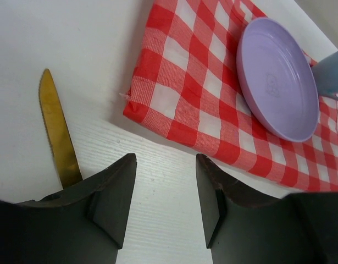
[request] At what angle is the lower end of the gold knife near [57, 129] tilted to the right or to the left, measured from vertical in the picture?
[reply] right by 14 degrees
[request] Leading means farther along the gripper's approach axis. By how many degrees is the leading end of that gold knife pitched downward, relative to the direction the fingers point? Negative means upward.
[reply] -35
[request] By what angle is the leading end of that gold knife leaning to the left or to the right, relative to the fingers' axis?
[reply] left by 19 degrees
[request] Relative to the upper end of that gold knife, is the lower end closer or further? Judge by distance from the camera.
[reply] closer
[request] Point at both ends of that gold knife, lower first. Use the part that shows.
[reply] [71, 186] and [42, 69]
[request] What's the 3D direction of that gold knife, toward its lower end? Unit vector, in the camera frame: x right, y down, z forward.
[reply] x=0.27, y=0.96, z=-0.08
